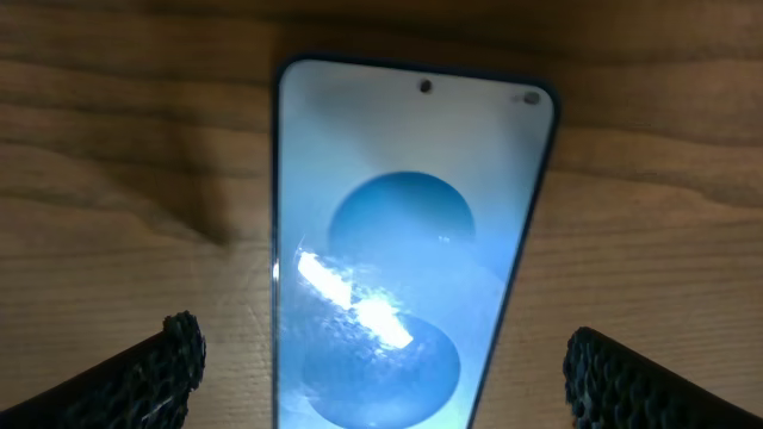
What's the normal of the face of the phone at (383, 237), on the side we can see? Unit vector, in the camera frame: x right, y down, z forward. (0.09, 0.37, -0.92)
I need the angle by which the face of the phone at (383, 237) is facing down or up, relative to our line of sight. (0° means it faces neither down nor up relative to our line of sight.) 25 degrees down
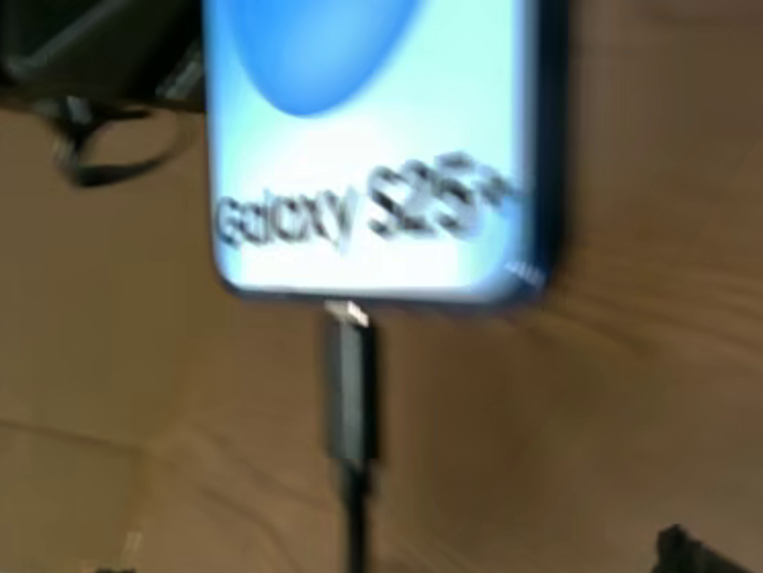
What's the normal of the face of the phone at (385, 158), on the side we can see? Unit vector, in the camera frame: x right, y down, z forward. (-0.72, 0.03, -0.69)
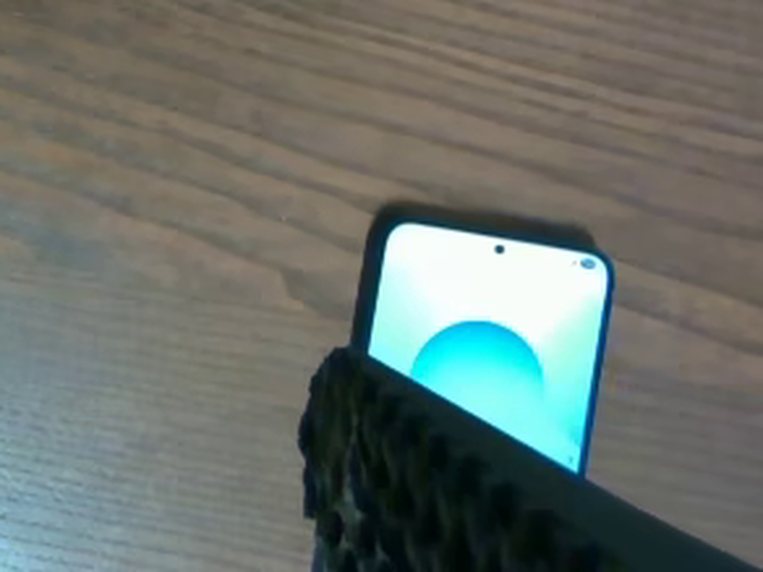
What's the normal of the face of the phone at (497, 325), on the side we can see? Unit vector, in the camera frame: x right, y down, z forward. (0.47, 0.17, -0.87)
